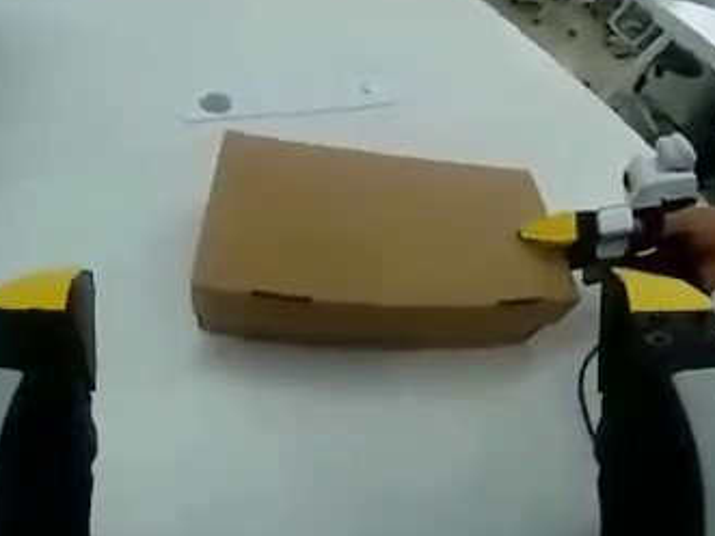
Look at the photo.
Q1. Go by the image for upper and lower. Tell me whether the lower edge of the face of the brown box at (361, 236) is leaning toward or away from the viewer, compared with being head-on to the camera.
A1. Toward the viewer

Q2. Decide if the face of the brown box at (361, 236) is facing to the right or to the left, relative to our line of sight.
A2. To the right

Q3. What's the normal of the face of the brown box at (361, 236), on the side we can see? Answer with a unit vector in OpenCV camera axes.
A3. x=0.23, y=-0.52, z=-0.82

